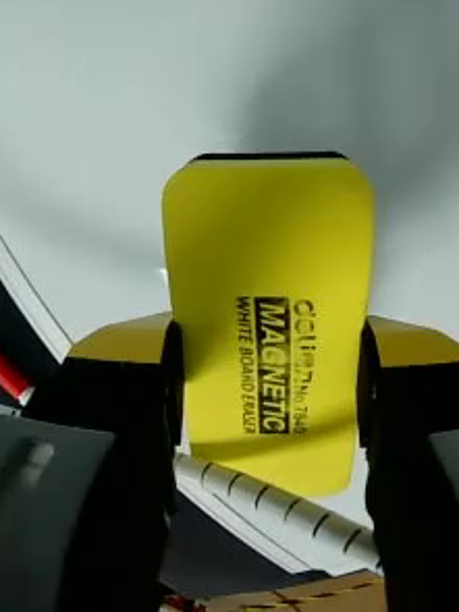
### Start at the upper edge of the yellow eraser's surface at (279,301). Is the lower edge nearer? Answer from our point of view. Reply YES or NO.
NO

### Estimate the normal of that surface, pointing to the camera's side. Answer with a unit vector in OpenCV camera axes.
(-0.12, 0.38, -0.92)

